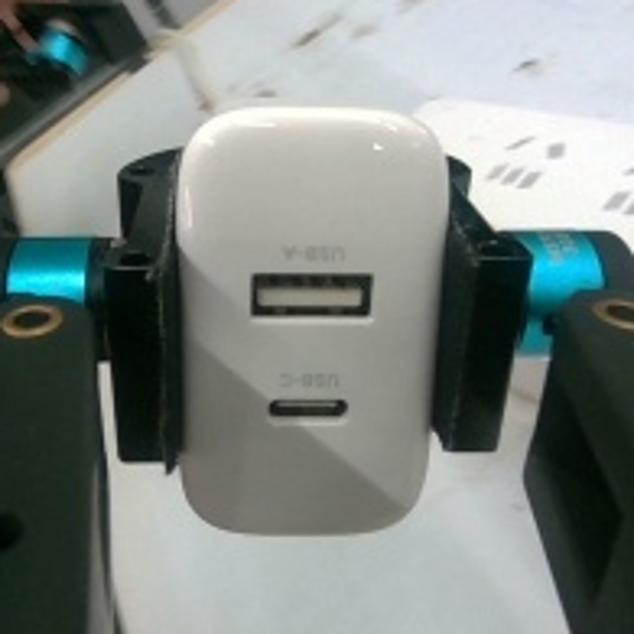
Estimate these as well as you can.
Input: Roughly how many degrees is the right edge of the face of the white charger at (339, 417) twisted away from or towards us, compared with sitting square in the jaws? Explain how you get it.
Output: Normal (right, down, forward): [0.09, 0.29, -0.95]
Line between the fingertips: [0.99, 0.00, 0.13]
Result: towards by 2 deg
